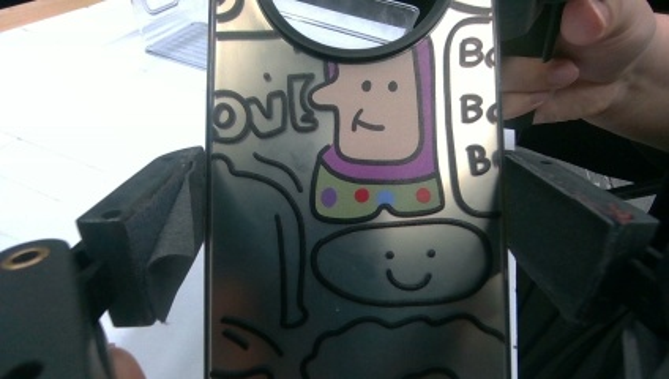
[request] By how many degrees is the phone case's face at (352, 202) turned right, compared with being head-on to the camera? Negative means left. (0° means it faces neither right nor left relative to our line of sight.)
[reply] 3
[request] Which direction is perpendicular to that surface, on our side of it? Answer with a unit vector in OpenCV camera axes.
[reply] x=0.00, y=-0.03, z=-1.00
